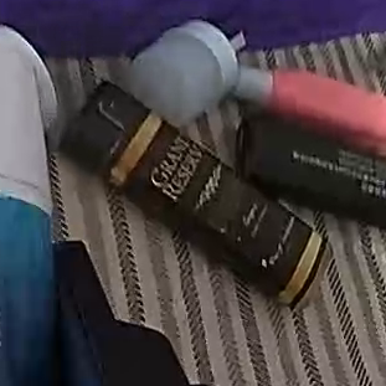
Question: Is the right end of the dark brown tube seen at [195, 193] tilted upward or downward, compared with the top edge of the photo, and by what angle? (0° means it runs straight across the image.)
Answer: 36 degrees downward

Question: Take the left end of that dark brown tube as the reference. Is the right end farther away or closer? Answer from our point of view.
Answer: Farther away

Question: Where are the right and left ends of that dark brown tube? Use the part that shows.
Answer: [314, 279] and [75, 107]

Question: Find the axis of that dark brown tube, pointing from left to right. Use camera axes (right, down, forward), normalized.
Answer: (0.80, 0.57, 0.17)

